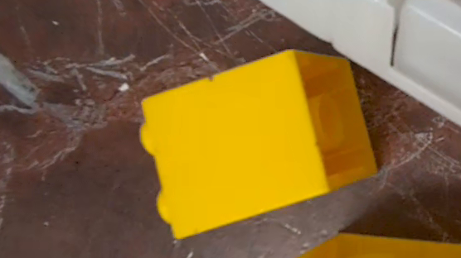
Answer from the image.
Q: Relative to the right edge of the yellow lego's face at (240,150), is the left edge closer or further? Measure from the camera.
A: Further
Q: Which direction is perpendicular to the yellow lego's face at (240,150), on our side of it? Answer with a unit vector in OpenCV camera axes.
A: x=-0.54, y=0.05, z=-0.84
